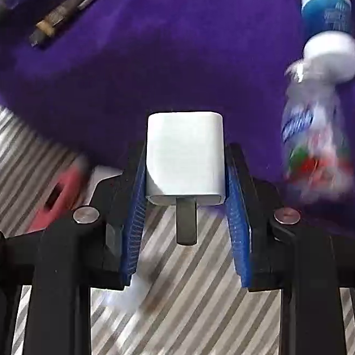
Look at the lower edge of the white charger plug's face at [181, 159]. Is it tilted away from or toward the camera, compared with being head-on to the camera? toward
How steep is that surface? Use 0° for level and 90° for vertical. 5 deg
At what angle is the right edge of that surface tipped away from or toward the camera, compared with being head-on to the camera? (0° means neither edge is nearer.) 8 deg toward
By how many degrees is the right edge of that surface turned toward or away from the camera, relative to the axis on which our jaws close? 8 deg toward
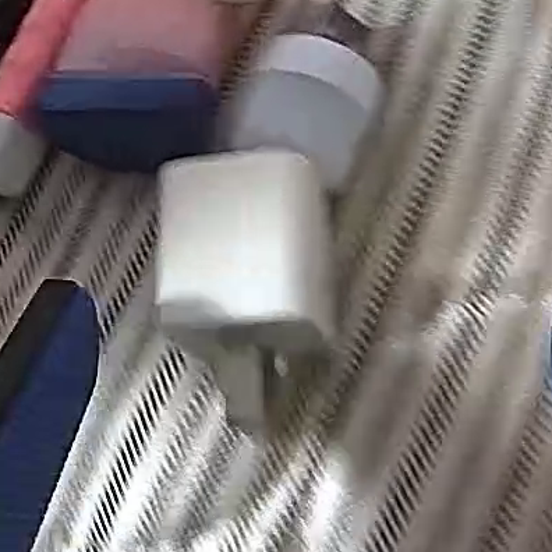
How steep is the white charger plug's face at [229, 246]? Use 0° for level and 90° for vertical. 2 deg
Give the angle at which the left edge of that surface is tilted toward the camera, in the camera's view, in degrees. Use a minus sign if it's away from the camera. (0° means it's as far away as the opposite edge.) -21
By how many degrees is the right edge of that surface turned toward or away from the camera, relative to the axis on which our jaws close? 14 deg toward
